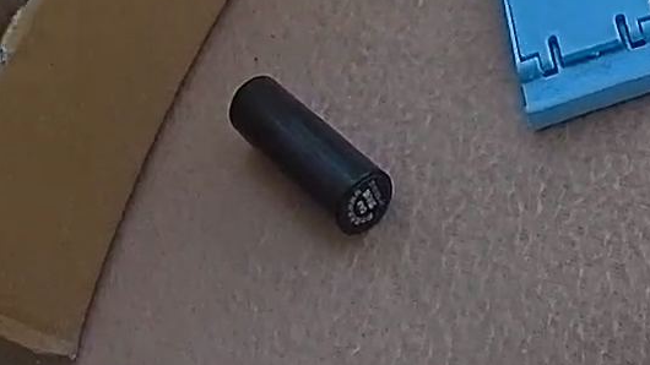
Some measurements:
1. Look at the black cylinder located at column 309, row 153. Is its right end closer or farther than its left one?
Closer
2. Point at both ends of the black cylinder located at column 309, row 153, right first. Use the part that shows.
column 381, row 216 and column 239, row 88
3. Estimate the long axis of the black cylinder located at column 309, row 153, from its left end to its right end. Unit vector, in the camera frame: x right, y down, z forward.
(0.60, 0.51, -0.62)
